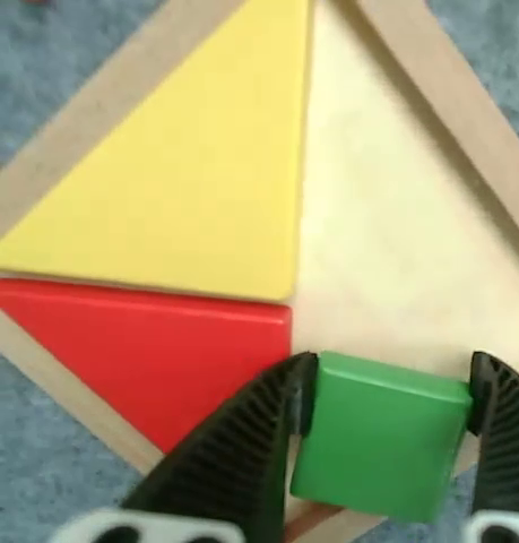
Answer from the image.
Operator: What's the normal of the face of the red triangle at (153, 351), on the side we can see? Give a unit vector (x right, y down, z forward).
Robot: (-0.23, 0.35, -0.91)
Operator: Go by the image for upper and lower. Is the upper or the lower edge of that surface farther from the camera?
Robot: lower
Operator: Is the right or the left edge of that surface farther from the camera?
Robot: left
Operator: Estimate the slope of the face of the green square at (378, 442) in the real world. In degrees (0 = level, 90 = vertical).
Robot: 4°
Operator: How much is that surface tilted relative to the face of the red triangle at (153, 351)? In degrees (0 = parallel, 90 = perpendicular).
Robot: 4°
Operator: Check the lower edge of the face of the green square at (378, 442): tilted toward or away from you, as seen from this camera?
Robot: away
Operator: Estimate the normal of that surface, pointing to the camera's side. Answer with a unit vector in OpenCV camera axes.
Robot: (-0.25, 0.29, -0.93)
